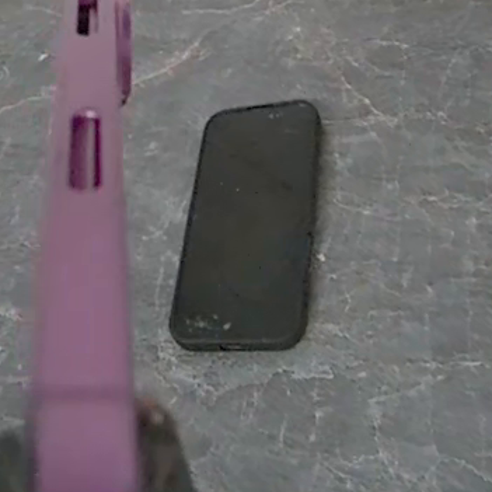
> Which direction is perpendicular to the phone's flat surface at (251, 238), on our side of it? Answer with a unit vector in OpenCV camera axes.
(-0.32, -0.56, -0.76)
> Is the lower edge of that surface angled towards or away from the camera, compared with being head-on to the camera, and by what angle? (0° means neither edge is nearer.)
37° towards the camera.
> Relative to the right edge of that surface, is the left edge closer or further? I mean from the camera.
Further.
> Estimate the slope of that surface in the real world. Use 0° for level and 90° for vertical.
1°.
